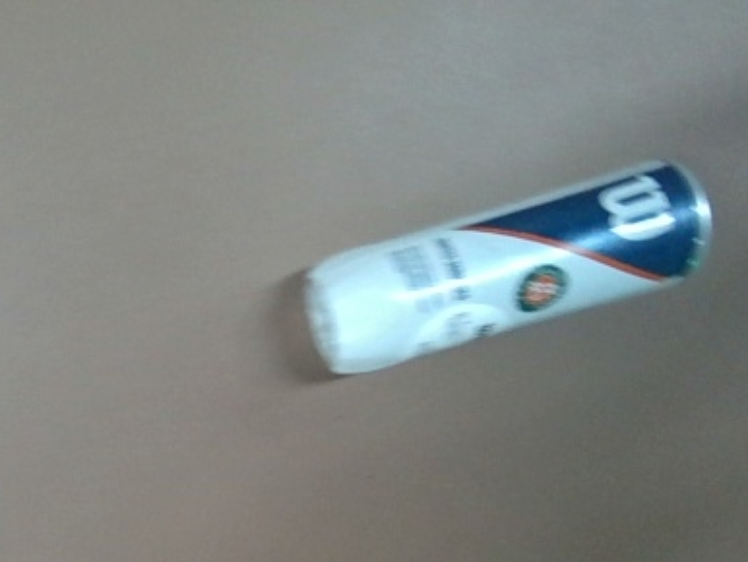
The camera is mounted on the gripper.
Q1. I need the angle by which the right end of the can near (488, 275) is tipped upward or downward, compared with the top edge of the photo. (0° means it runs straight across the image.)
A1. 17 deg upward

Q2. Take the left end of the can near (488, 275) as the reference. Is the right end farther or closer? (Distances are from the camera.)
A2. farther

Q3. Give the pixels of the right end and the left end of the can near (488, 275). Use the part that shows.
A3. (709, 206) and (312, 329)

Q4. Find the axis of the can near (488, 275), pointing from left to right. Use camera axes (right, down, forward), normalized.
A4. [0.93, -0.27, 0.25]

